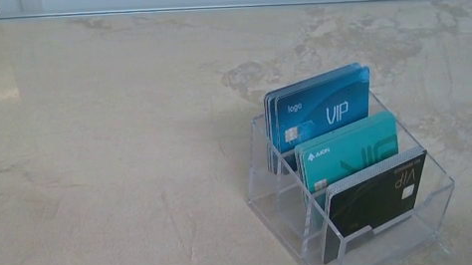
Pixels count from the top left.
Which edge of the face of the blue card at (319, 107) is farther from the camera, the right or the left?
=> right
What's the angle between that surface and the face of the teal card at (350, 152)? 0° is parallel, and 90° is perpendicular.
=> 13 degrees
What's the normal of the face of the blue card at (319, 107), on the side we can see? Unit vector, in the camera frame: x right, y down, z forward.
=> [0.59, 0.11, -0.80]
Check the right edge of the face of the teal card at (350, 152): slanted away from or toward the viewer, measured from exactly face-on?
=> away
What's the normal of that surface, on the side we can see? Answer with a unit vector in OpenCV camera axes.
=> [0.55, -0.11, -0.83]
